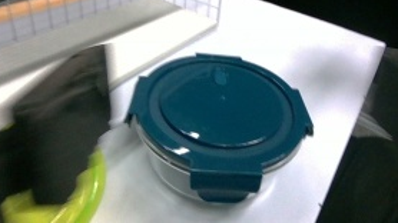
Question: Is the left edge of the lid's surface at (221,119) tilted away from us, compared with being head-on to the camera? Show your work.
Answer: Normal (right, down, forward): [0.08, -0.73, -0.68]
Result: no

